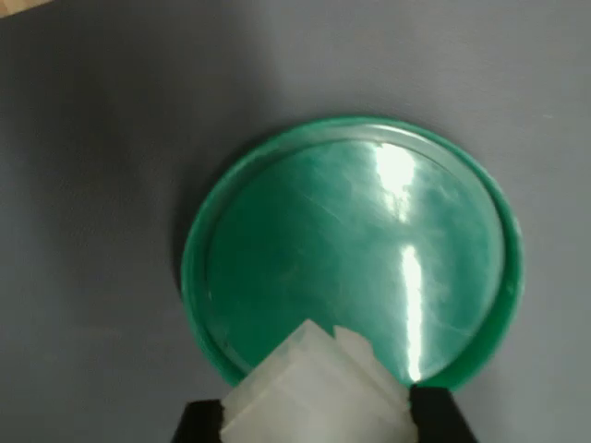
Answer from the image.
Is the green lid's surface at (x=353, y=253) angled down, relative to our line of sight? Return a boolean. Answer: true
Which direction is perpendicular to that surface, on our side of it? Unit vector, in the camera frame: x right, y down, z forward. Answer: x=0.02, y=0.31, z=-0.95
